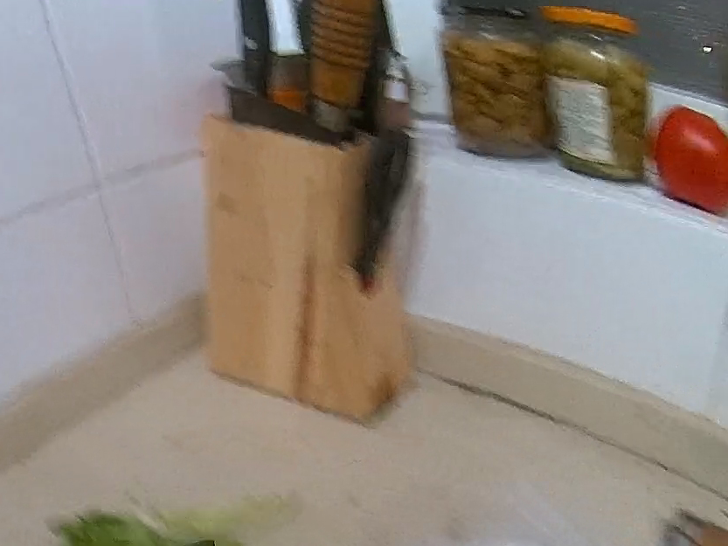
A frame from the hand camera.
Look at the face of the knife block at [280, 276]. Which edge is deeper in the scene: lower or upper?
lower
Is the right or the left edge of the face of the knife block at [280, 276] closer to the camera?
right
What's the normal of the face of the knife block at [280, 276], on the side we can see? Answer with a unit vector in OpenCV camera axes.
x=-0.47, y=0.33, z=-0.82
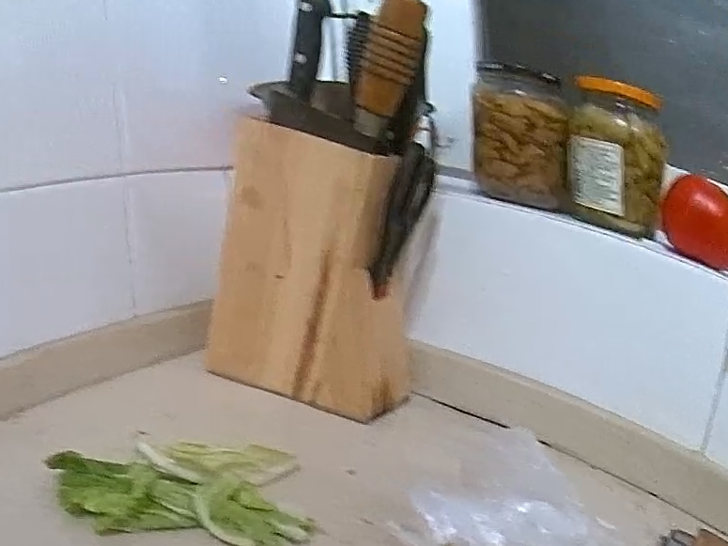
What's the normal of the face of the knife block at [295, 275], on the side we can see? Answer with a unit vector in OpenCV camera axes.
x=-0.46, y=0.13, z=-0.88
